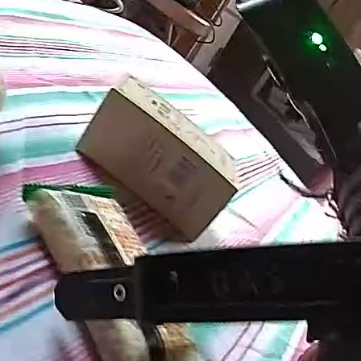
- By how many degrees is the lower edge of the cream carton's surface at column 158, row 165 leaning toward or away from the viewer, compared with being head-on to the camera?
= 21 degrees away.
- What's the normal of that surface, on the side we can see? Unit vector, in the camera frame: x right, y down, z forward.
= (-0.11, 0.37, -0.92)
